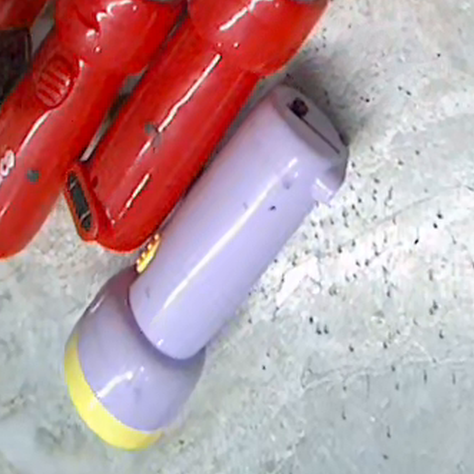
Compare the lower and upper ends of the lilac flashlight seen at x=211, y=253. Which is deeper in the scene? the lower end
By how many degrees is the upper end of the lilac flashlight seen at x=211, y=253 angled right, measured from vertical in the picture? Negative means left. 36
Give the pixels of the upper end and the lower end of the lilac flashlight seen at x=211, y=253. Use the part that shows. x=319, y=106 and x=86, y=423
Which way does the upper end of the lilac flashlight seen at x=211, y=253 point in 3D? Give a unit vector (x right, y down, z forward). (0.59, -0.65, -0.48)
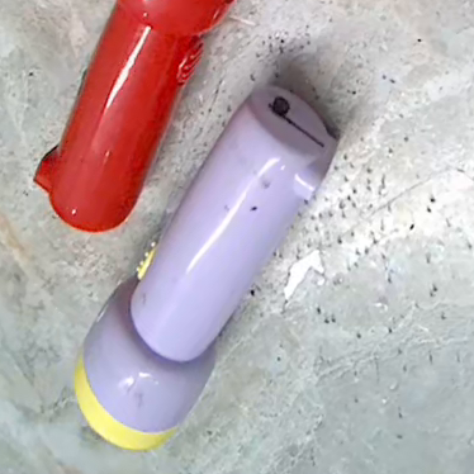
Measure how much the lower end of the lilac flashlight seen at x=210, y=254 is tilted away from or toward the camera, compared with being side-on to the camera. 37 deg away from the camera
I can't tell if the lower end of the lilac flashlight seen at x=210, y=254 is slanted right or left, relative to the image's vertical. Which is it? left
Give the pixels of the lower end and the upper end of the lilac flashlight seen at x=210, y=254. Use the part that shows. x=105, y=439 and x=299, y=99
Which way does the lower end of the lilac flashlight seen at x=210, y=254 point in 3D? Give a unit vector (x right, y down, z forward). (-0.46, 0.69, 0.56)
